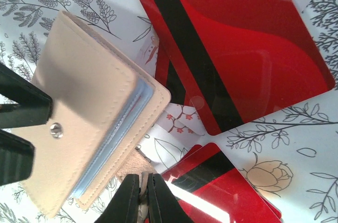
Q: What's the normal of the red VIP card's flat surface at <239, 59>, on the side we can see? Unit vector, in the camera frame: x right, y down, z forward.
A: [-0.23, 0.15, -0.96]
